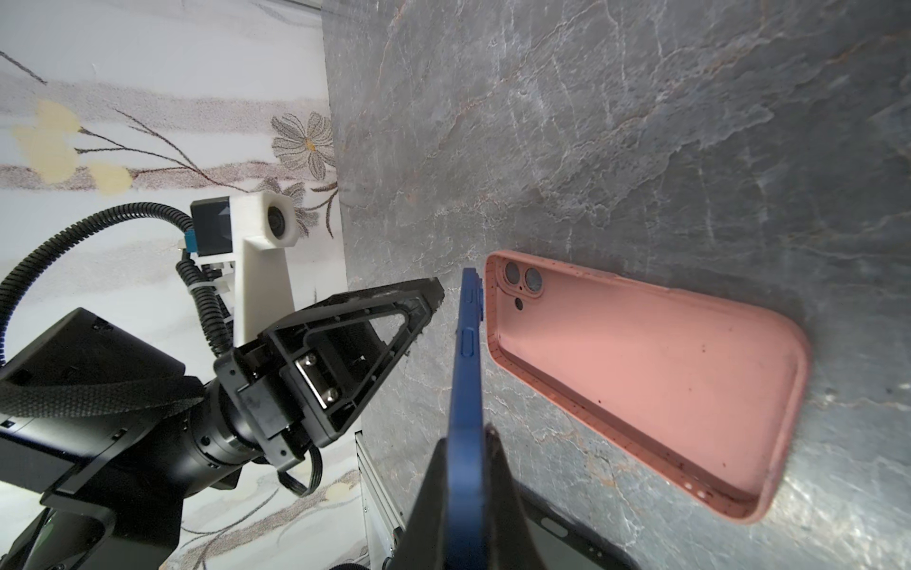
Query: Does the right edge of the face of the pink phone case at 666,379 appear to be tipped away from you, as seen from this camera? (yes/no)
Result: no
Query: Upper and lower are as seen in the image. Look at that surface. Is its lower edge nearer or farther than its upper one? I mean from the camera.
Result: farther
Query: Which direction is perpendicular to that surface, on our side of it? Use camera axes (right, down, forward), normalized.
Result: [-0.83, 0.16, -0.54]
